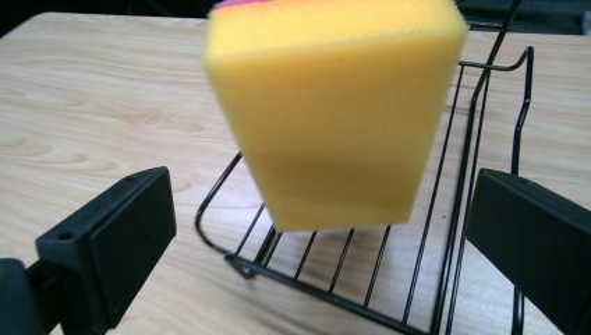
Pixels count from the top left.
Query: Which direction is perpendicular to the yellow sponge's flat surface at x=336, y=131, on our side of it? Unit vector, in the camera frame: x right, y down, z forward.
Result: x=0.02, y=0.79, z=-0.61
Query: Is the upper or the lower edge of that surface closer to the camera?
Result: The upper edge.
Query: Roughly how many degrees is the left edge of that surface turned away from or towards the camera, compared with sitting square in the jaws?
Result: 1° towards the camera.
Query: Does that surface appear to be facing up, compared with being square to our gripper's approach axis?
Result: No.
